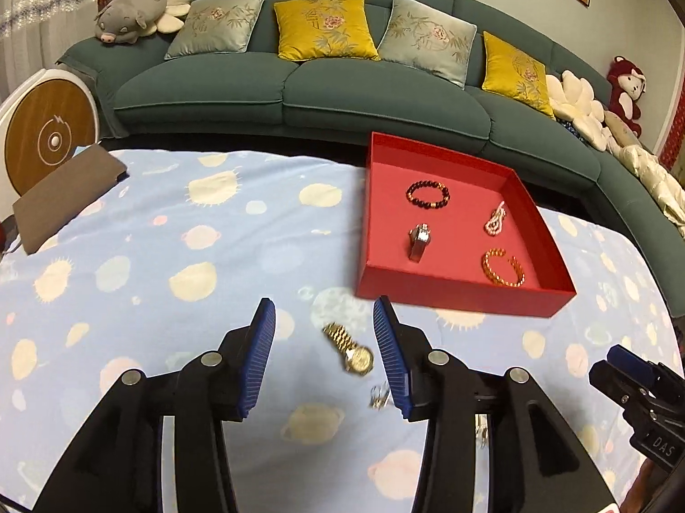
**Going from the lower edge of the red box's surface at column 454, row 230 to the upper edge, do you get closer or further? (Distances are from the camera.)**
further

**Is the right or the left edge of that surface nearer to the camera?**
left

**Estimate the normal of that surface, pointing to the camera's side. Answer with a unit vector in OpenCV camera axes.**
(0.13, -0.62, -0.77)

